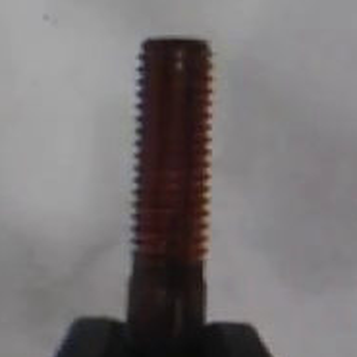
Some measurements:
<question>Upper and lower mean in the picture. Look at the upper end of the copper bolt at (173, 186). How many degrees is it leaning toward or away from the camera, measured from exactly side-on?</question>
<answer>away from the camera by 3 degrees</answer>
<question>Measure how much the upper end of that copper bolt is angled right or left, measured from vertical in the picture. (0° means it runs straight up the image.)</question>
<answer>right by 3 degrees</answer>
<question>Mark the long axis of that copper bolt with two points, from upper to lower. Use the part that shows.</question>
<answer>(179, 39) and (166, 336)</answer>
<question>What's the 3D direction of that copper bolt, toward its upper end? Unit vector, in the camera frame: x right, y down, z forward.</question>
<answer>[0.04, -1.00, 0.06]</answer>
